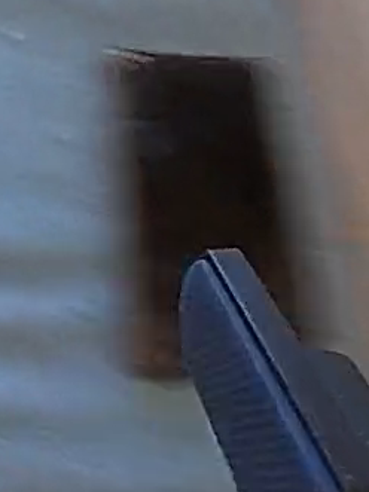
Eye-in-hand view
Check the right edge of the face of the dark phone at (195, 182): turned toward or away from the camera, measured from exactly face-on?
Away from the camera.
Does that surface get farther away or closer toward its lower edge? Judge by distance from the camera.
Closer.
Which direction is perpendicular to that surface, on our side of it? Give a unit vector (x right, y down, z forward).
(0.20, -0.54, -0.82)
